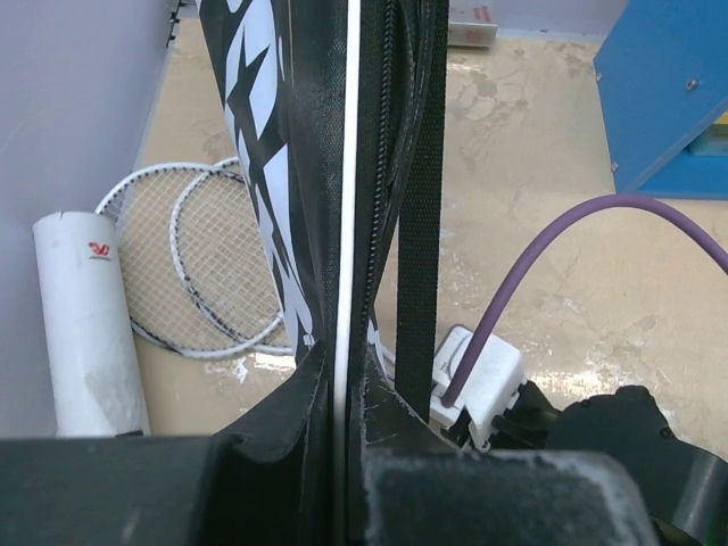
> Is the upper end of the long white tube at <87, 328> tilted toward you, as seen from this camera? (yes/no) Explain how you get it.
Ends: upper <70, 212>; lower <105, 445>
Axis, lower to upper (right, down, forward): x=-0.30, y=-0.92, z=0.26
Result: no
